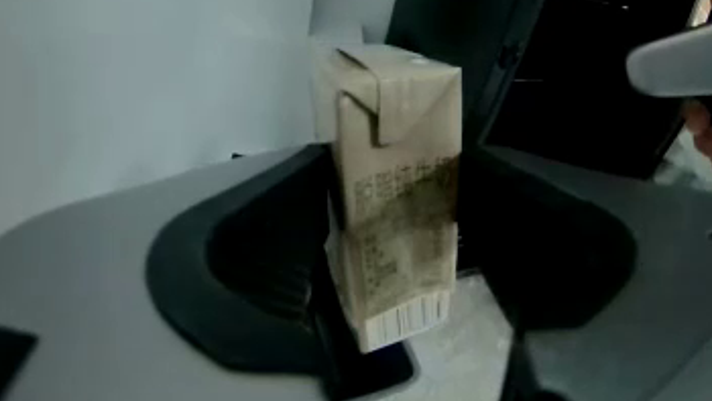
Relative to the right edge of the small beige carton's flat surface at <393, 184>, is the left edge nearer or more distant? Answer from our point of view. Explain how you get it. Normal (right, down, forward): [0.21, 0.54, -0.82]
Result: Nearer
